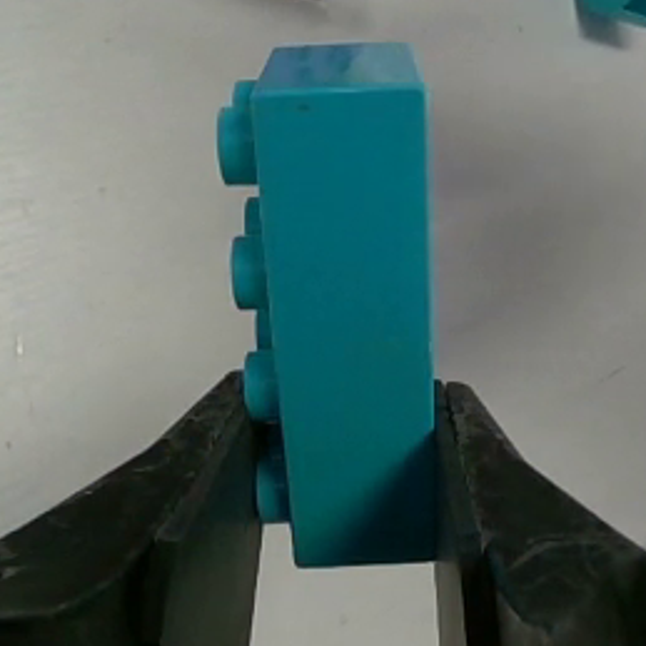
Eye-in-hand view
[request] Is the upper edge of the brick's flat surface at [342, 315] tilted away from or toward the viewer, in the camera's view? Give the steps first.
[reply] Normal (right, down, forward): (-0.01, 0.39, -0.92)
Result: toward
